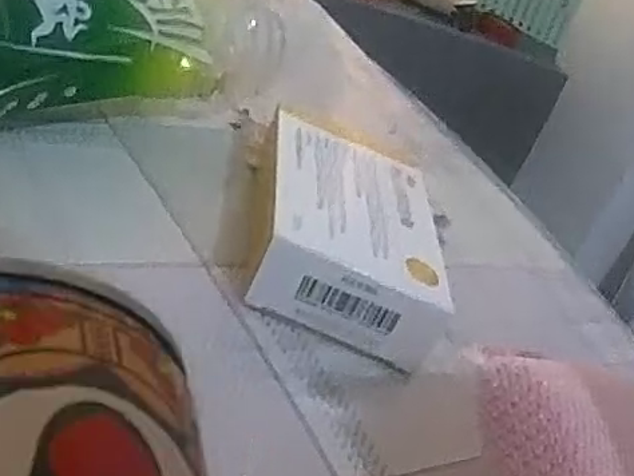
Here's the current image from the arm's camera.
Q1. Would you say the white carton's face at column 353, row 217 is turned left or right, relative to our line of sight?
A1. Right

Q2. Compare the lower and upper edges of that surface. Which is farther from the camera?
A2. The upper edge

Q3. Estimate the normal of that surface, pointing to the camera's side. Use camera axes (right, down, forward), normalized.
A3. x=0.41, y=-0.78, z=-0.48

